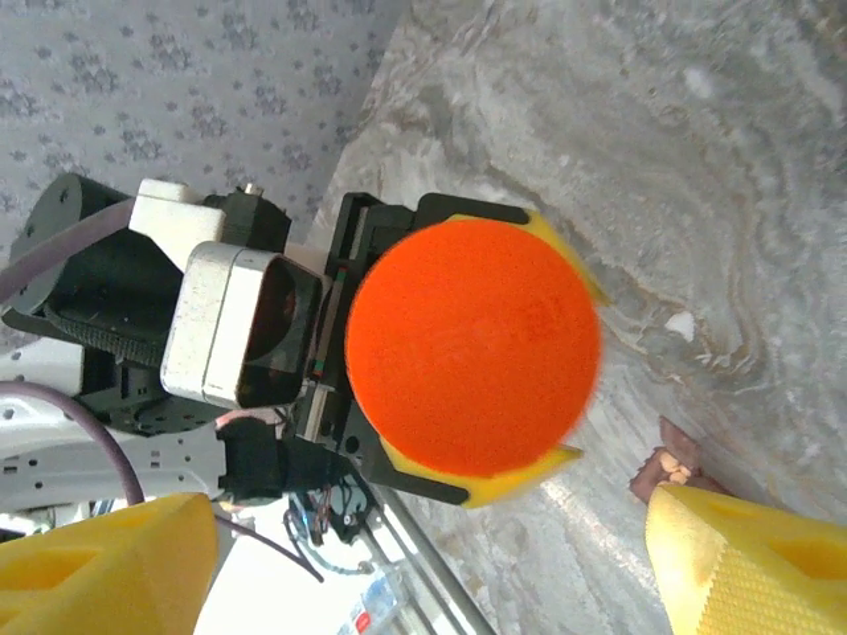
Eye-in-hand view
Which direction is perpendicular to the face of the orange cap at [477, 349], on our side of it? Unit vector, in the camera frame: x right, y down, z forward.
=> (-0.21, -0.06, -0.98)
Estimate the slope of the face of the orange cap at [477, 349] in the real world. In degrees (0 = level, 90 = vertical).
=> 35°
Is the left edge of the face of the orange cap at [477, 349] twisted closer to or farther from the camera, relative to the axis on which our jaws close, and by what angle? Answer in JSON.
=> {"direction": "farther", "degrees": 12}
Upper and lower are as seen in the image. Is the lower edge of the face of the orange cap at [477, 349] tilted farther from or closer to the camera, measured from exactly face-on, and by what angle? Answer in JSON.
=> {"direction": "none", "degrees": 0}
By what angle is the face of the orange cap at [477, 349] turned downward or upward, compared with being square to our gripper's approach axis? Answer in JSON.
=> {"direction": "up", "degrees": 29}
